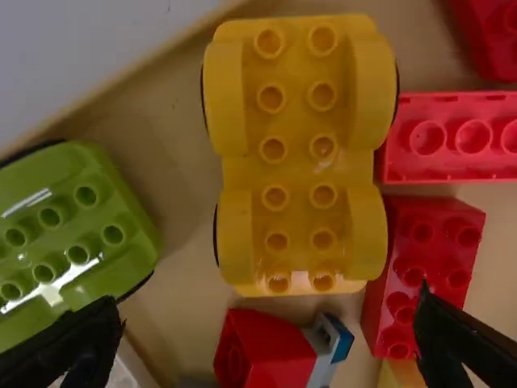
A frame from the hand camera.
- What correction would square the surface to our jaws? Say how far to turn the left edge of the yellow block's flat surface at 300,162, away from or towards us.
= Turn it 2° towards us.
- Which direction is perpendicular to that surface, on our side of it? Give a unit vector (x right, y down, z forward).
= (-0.05, 0.21, -0.98)
